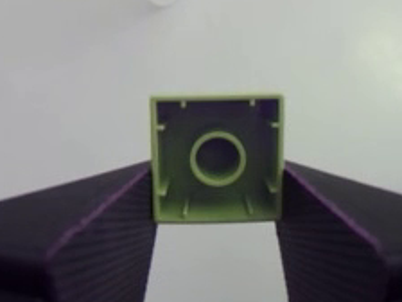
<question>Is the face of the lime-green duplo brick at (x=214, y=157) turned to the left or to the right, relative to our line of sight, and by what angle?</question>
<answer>Left by 1°</answer>
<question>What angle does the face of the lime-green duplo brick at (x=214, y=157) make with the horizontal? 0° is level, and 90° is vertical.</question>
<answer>22°</answer>
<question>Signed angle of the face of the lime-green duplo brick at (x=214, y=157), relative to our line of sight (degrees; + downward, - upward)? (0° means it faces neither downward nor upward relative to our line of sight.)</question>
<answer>6</answer>
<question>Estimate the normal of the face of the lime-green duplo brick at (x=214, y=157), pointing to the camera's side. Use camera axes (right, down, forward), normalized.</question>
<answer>[-0.05, 0.09, -0.99]</answer>
